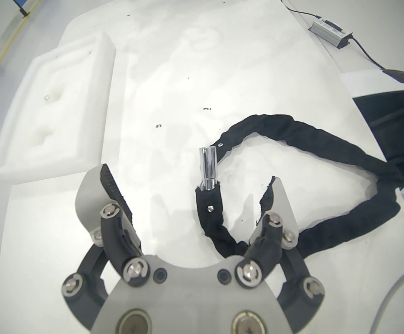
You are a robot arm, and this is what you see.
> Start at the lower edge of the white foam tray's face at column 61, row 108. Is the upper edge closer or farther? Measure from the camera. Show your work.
Normal (right, down, forward): [-0.15, -0.34, -0.93]
Result: Farther.
